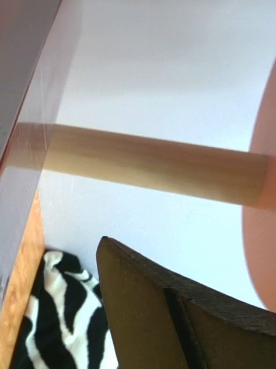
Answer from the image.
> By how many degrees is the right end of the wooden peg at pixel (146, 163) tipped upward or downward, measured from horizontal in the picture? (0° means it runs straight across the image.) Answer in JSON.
{"direction": "down", "degrees": 10}
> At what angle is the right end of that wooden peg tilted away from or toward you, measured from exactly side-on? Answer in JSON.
{"direction": "away", "degrees": 5}
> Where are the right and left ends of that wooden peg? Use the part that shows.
(262, 184) and (48, 145)
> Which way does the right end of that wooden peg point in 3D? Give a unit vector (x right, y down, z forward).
(0.97, 0.21, 0.08)
